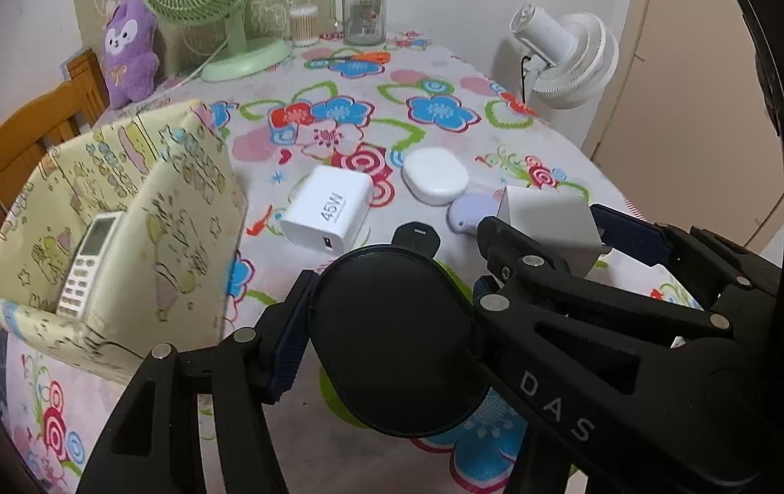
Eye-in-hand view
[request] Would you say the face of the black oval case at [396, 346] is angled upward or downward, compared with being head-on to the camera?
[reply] upward
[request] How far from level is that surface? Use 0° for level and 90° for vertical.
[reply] 7 degrees
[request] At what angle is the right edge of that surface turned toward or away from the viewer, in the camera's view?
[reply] 0 degrees
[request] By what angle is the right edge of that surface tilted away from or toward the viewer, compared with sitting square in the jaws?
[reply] toward the viewer by 1 degree
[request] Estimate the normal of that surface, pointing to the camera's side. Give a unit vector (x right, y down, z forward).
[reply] [-0.01, -0.47, -0.88]
